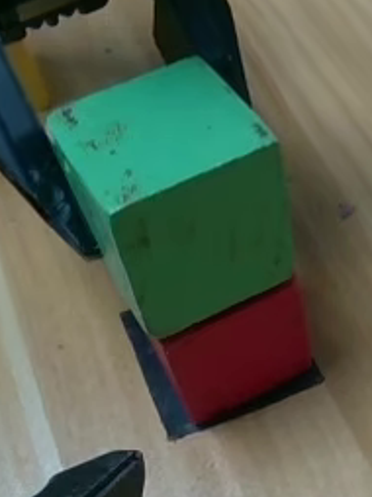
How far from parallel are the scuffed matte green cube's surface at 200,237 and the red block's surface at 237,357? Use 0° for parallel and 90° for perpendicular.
0°
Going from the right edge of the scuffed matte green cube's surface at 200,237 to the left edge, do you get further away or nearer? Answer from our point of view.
Nearer
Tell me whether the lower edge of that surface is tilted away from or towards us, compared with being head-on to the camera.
Away
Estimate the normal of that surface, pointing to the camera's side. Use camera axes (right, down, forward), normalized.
(0.37, 0.58, -0.73)
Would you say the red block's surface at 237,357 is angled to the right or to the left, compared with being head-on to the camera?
Right
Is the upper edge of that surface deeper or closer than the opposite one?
Closer
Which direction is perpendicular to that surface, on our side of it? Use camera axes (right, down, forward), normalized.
(0.37, 0.59, -0.72)
